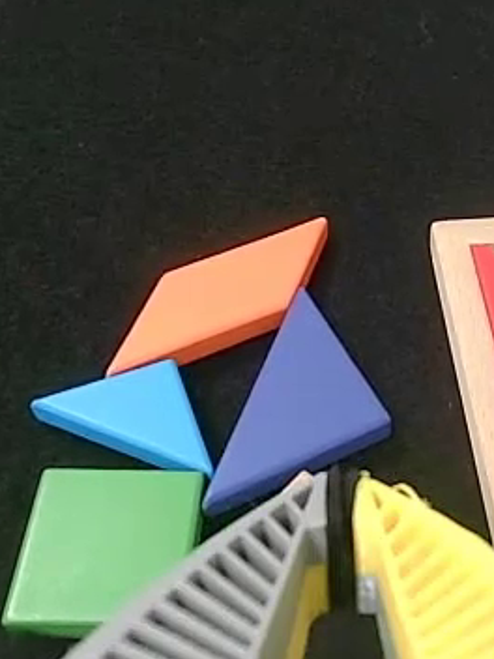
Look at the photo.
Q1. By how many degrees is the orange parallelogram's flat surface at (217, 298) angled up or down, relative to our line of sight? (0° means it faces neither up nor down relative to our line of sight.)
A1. 43° up

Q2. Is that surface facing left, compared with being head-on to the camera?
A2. yep

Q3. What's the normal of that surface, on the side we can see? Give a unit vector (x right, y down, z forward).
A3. x=-0.12, y=-0.65, z=-0.75

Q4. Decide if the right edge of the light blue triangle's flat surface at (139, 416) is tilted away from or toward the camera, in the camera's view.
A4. toward

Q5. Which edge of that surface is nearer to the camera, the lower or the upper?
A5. lower

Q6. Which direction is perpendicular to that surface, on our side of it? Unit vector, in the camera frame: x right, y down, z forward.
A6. x=-0.10, y=-0.59, z=-0.80

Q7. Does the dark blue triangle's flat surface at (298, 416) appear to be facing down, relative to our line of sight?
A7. nope

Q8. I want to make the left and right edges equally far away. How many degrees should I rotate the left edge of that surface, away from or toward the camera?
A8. turn it 2° toward the camera

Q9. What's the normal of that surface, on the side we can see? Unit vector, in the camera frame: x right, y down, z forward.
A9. x=-0.08, y=-0.59, z=-0.81

